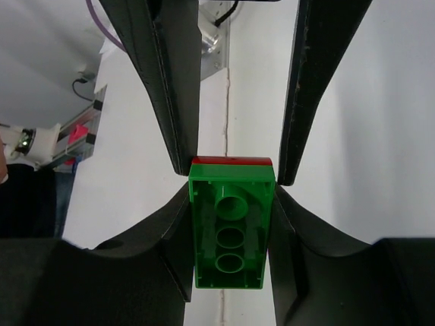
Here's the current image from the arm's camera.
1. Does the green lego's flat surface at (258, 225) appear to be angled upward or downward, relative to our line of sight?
Downward.
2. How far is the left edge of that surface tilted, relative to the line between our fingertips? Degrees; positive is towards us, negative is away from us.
-1
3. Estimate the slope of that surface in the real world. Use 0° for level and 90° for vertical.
61 degrees.
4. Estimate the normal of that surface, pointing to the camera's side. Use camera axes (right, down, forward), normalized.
[-0.06, 0.51, -0.86]
